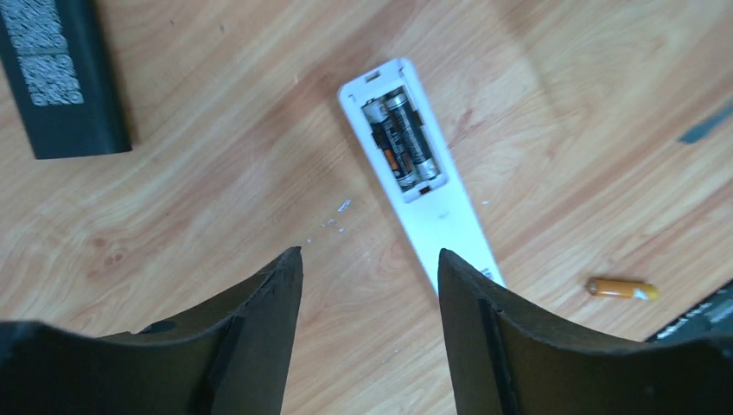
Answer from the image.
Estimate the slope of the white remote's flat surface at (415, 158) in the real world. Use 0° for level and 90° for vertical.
3 degrees
